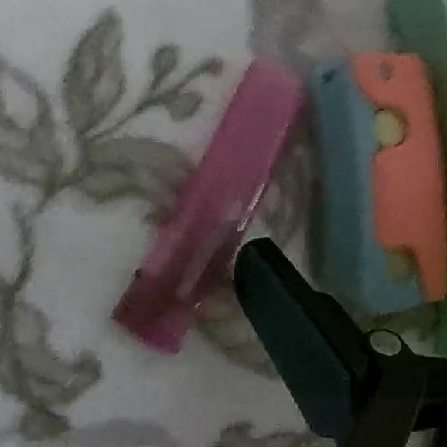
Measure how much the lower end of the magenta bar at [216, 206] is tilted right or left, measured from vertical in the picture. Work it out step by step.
Ends: lower [136, 339]; upper [282, 65]
Result: left by 28°
